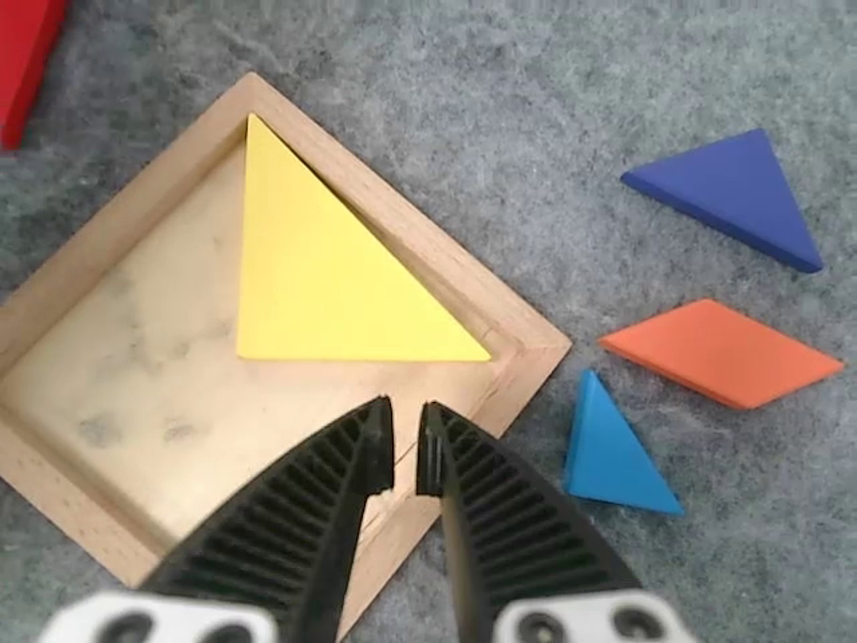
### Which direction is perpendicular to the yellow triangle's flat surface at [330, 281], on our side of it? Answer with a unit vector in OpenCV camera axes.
[0.08, -0.15, -0.99]

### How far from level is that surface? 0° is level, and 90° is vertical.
2°

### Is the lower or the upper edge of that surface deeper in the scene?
upper

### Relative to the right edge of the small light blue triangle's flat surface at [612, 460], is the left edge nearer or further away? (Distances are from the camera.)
nearer

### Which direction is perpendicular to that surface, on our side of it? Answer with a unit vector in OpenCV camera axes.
[0.08, -0.12, -0.99]

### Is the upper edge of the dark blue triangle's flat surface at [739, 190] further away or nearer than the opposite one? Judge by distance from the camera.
further away

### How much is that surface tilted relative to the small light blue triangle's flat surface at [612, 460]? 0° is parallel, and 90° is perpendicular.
1°

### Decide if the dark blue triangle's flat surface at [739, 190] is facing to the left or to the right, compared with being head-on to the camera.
right

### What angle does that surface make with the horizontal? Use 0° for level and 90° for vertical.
3°

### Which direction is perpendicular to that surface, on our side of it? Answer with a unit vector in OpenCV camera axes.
[0.07, -0.14, -0.99]

